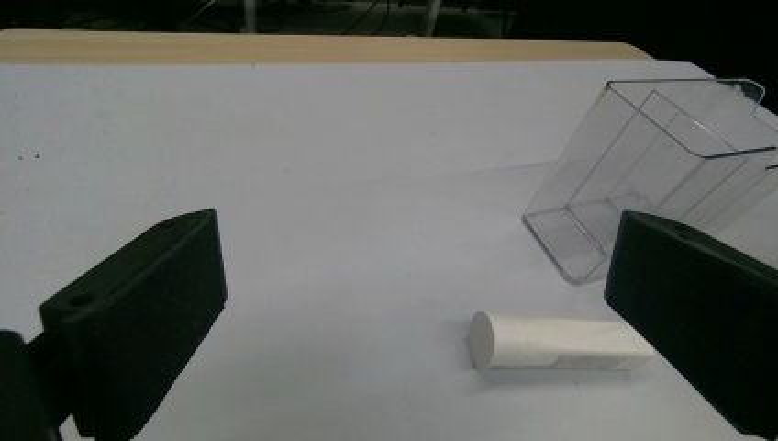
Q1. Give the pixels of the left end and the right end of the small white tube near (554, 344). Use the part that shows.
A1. (468, 340) and (653, 348)

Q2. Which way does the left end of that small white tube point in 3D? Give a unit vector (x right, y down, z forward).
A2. x=-0.95, y=-0.12, z=-0.27

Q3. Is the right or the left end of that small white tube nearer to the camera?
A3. the left end

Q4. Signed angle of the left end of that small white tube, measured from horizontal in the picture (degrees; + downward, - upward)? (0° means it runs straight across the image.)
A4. -2

